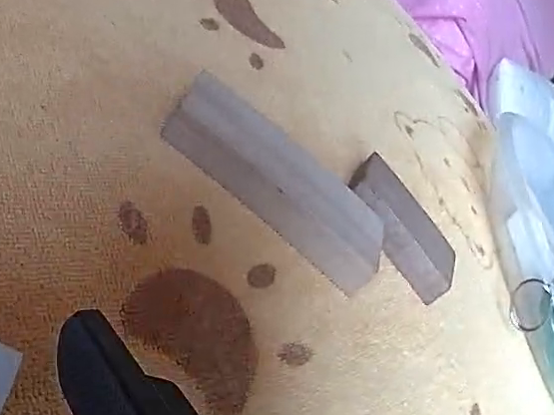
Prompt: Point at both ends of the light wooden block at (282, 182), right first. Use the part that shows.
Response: (376, 272) and (182, 97)

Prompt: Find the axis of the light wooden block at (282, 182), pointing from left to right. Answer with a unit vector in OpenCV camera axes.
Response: x=0.75, y=0.62, z=0.20

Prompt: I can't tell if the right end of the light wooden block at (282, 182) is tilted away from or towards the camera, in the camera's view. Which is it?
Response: away from the camera

